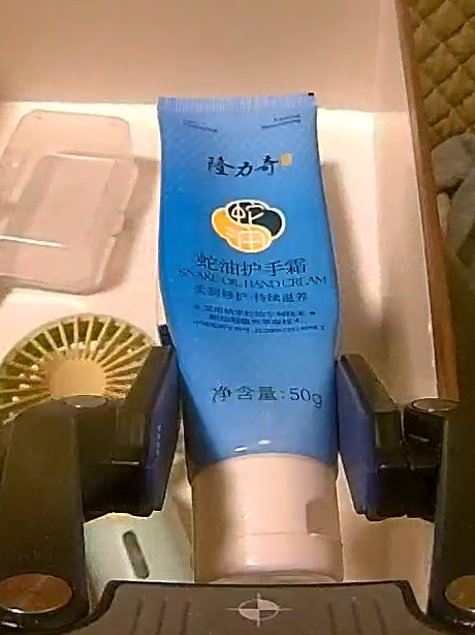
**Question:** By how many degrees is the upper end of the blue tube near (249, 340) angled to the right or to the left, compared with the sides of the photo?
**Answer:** 4 degrees left.

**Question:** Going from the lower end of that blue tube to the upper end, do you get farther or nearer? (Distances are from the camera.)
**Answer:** Farther.

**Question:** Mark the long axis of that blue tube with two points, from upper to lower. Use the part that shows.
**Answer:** (232, 94) and (267, 584)

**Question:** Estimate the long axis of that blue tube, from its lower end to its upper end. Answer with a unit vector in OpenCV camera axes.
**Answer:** [-0.05, -0.83, 0.55]

